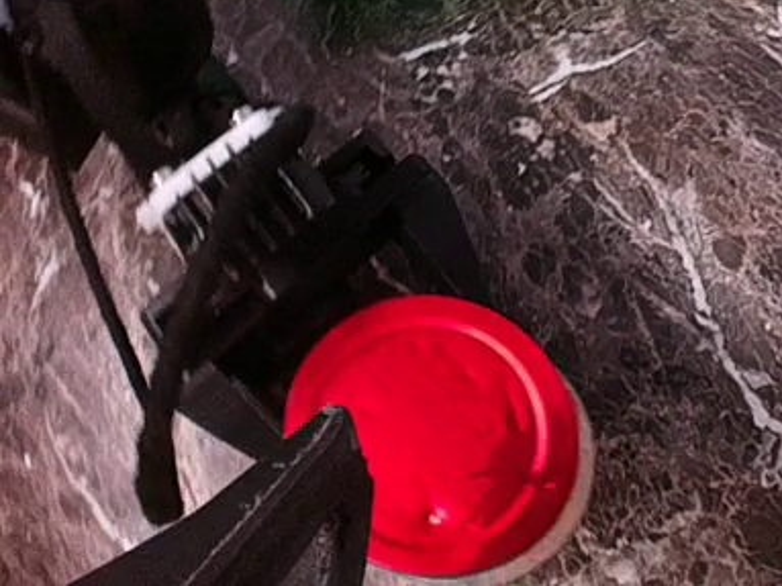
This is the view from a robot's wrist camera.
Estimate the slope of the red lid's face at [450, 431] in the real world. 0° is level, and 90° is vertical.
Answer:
6°
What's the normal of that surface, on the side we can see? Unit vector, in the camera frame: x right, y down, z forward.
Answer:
(-0.13, -0.26, -0.96)
